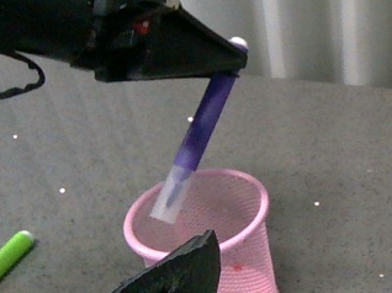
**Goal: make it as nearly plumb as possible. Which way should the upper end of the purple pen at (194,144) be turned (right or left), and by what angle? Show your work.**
Ends: upper (227,70); lower (161,220)
Axis, lower to upper (right, down, forward): (0.37, -0.90, -0.22)
Up: (-0.18, -0.85, -0.49)
Result: turn it 35° left

